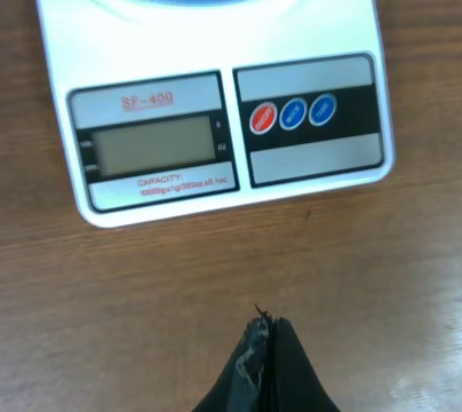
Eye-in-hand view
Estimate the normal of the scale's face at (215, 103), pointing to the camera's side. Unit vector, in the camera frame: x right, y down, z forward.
[0.01, 0.09, -1.00]
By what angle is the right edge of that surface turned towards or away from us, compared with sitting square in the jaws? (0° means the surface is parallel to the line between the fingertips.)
Away by 8 deg
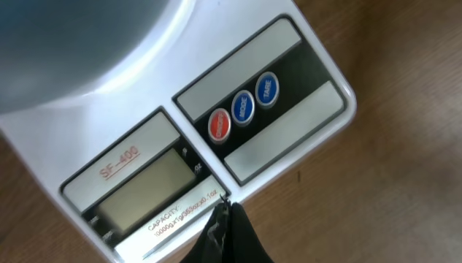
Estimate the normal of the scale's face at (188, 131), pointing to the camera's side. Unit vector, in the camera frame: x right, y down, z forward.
[0.01, 0.11, -0.99]
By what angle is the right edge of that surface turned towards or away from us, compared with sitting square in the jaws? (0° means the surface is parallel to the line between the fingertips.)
Away by 1 deg
